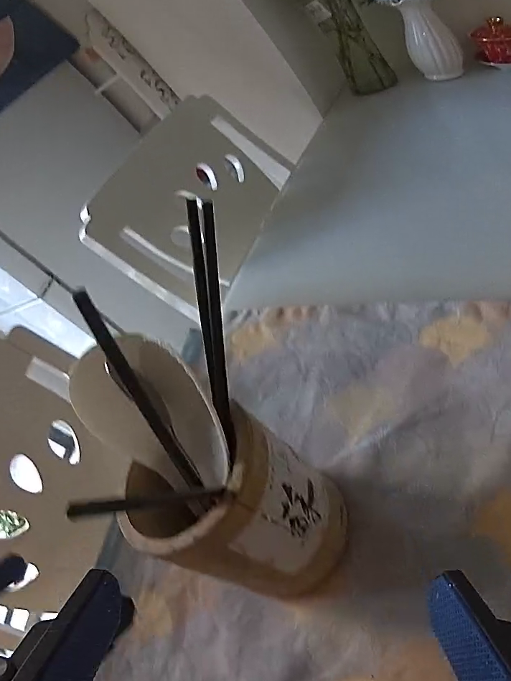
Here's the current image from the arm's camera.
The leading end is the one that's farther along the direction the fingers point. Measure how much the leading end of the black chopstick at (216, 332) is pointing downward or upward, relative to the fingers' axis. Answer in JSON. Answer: {"direction": "down", "degrees": 56}
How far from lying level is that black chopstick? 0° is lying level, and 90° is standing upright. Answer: 58 deg.
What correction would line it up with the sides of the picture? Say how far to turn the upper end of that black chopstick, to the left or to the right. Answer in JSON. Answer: {"turn": "right", "degrees": 5}
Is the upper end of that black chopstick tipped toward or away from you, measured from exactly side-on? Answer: Toward.
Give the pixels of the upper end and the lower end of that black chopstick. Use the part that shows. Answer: (206, 200) and (229, 464)
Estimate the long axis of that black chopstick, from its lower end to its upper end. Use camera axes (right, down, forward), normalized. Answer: x=-0.02, y=-0.83, z=-0.55
